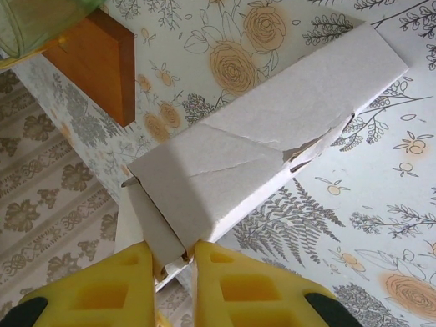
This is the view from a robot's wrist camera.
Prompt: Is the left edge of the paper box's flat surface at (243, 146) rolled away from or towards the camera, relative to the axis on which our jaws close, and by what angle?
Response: towards the camera by 7°

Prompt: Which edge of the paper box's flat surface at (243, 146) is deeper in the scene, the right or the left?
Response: the right edge

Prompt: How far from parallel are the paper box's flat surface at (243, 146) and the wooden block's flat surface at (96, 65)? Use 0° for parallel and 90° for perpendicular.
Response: 84°

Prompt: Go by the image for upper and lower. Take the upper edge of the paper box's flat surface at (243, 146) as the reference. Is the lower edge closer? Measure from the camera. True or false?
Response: true

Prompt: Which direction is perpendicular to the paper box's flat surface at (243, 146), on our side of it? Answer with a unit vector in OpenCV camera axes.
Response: [0.23, -0.36, -0.90]

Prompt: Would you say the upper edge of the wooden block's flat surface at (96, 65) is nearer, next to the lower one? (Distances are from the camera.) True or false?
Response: true

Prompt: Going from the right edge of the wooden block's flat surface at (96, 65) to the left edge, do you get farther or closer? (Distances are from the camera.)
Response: farther

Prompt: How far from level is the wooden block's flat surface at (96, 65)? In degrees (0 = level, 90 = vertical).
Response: 0°

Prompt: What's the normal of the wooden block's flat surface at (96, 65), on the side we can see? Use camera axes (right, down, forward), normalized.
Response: [-0.63, 0.59, -0.51]

